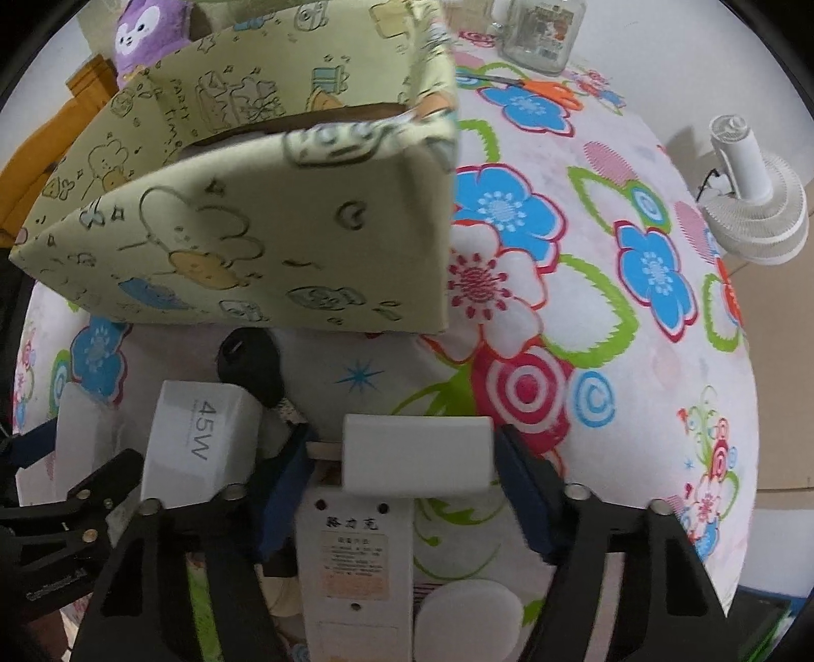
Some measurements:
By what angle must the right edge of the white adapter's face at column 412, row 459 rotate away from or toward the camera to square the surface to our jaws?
Turn it 1 degree away from the camera
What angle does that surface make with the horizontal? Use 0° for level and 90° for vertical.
1 degree
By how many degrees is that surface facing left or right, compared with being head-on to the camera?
1 degree right
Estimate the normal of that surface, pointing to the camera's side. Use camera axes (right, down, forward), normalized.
(0.00, -0.31, -0.95)
